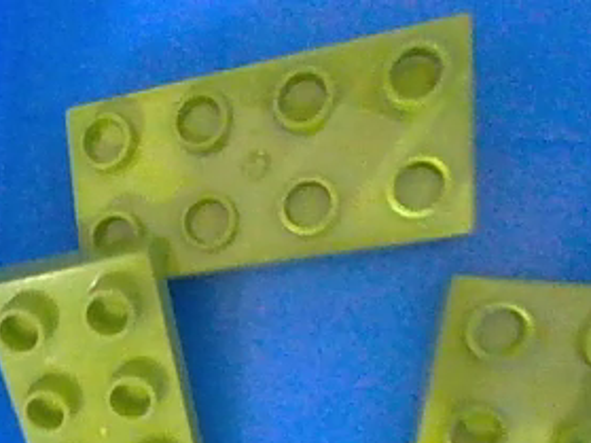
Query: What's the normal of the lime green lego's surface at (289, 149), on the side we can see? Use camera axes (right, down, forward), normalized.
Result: x=-0.05, y=-0.02, z=-1.00
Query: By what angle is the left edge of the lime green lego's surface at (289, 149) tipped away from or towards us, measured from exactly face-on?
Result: 4 degrees away
